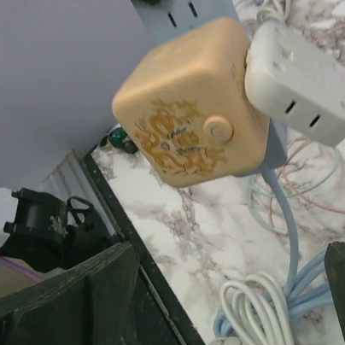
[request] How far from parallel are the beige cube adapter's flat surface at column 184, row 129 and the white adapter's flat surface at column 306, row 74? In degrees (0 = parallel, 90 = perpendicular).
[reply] 88°
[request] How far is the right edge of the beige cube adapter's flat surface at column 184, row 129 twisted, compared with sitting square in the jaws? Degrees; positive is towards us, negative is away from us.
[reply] 7
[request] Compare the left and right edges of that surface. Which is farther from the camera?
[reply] The left edge
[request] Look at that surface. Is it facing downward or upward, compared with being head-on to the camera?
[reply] Down
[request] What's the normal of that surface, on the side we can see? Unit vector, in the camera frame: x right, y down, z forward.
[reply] x=-0.27, y=0.63, z=-0.73
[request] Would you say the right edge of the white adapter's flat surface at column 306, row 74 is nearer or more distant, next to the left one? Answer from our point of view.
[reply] More distant
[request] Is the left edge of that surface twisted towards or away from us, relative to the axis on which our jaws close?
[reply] Towards
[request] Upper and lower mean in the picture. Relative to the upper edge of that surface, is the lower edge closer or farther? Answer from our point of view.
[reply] Closer
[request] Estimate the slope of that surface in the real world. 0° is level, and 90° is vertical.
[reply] 56°
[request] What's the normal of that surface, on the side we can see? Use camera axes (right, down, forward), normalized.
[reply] x=0.30, y=-0.63, z=-0.71
